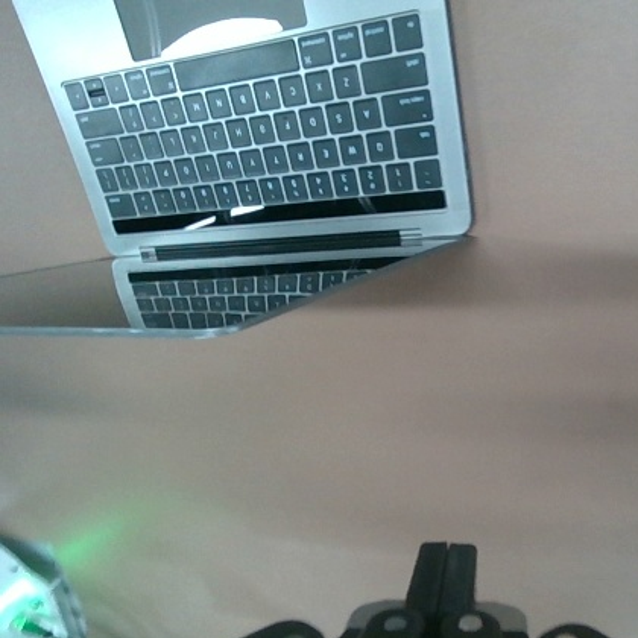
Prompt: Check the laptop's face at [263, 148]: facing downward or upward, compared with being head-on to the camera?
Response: down

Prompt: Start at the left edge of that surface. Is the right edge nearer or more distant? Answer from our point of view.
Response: nearer

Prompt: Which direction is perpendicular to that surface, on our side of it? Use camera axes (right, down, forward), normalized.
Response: x=-0.56, y=0.33, z=-0.76

